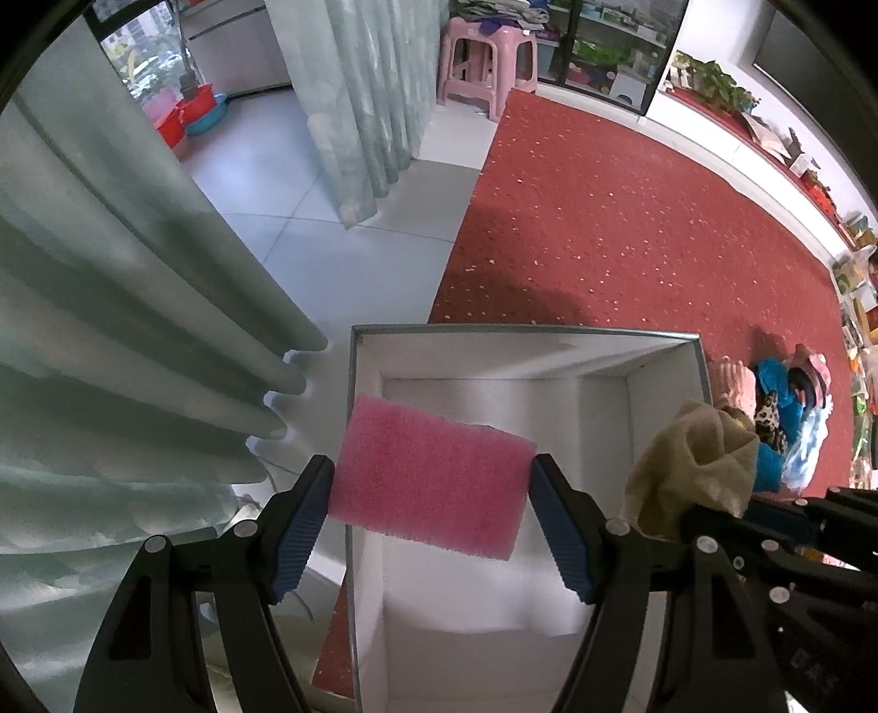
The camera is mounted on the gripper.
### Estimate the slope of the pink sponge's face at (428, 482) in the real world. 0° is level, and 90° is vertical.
7 deg

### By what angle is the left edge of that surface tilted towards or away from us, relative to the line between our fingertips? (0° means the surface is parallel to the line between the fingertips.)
towards by 4 deg

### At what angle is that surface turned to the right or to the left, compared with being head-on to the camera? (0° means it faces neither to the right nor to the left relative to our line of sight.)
right by 4 deg

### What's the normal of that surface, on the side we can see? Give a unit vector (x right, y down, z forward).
[0.11, -0.28, -0.96]

